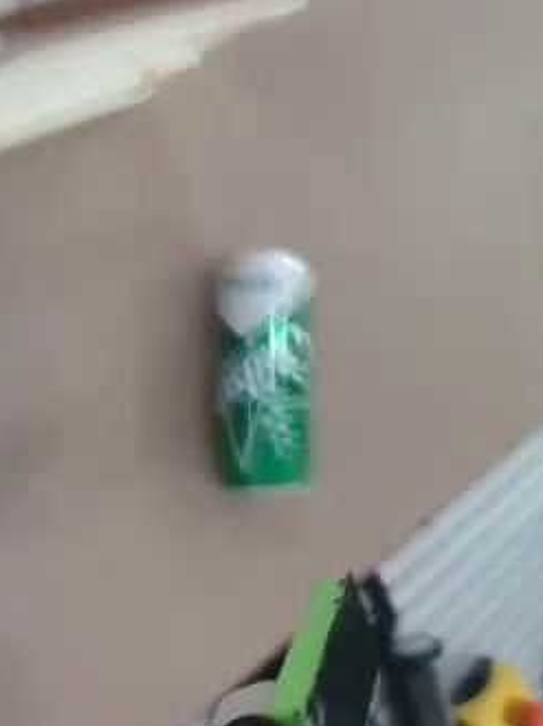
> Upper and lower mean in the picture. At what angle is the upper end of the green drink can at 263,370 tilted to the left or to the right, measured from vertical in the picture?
0 deg
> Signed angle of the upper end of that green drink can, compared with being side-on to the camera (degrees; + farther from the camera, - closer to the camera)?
-3
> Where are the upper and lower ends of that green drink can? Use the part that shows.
266,250 and 265,490
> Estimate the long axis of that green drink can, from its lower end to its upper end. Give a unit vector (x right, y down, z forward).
x=0.01, y=-1.00, z=-0.04
